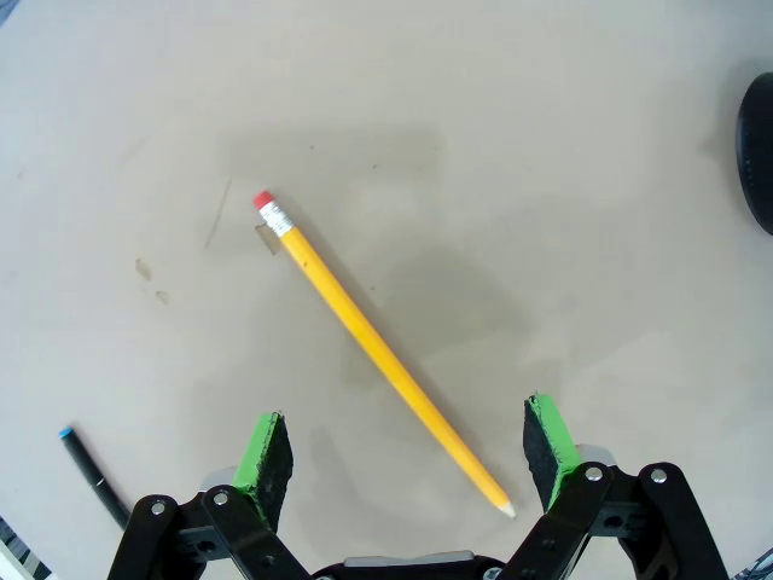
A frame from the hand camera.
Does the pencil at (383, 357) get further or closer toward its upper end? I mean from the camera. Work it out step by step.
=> Ends: upper (257, 195); lower (513, 516)
Axis, lower to upper (right, down, forward): x=-0.59, y=-0.78, z=-0.18
Result: Closer
